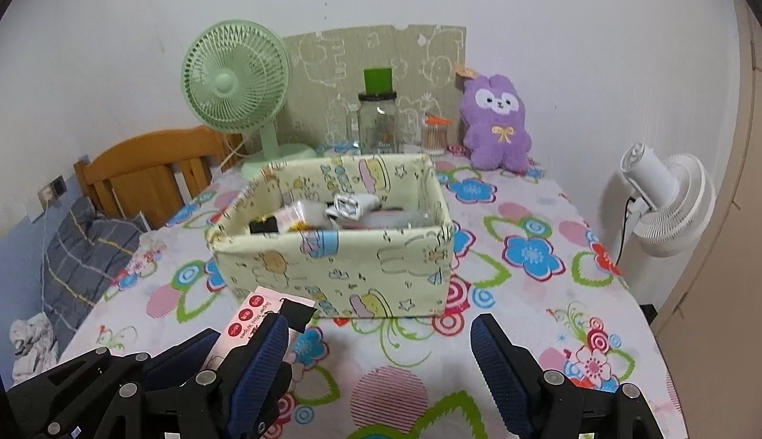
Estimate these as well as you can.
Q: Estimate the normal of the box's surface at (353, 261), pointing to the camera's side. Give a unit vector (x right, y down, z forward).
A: x=0.01, y=0.54, z=-0.84
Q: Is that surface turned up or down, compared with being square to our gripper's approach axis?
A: Down.
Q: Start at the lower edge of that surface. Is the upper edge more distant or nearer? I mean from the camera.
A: Nearer.
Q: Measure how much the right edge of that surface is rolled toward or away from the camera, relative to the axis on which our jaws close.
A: 0 degrees.
